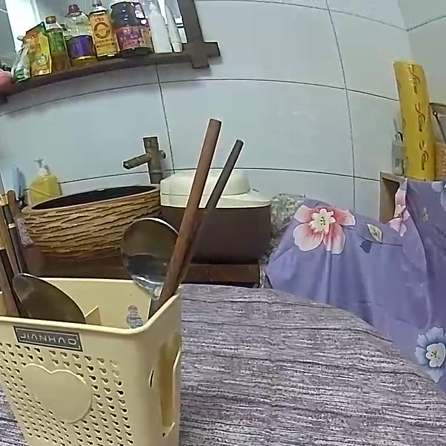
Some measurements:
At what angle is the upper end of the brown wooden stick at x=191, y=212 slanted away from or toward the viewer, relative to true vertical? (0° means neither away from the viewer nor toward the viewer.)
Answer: 10° away
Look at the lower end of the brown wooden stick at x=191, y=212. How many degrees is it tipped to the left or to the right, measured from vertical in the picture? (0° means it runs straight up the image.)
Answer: 15° left
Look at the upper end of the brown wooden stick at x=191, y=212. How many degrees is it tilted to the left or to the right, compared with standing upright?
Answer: 21° right
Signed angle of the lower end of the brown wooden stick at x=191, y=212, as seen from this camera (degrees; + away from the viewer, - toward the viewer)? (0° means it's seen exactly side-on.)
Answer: 0
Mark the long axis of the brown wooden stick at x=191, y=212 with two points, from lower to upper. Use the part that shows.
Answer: x=163, y=307 and x=215, y=119
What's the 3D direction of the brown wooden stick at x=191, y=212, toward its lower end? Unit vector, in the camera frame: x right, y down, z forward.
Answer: x=-0.30, y=0.95, z=0.00
